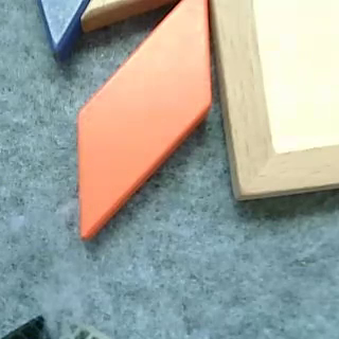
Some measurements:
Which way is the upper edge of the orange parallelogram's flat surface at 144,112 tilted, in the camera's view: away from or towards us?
away
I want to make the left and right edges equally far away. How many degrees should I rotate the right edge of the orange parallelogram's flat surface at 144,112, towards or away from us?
0°
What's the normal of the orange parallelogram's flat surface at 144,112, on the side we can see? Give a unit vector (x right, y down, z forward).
x=0.05, y=-0.24, z=-0.97
